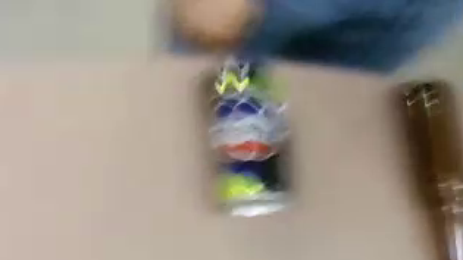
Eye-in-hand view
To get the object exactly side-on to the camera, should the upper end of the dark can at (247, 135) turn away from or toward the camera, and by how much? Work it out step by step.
Ends: upper (236, 57); lower (258, 214)
Axis, lower to upper (right, down, forward): x=-0.12, y=-0.91, z=0.40
Result: turn it 23 degrees toward the camera
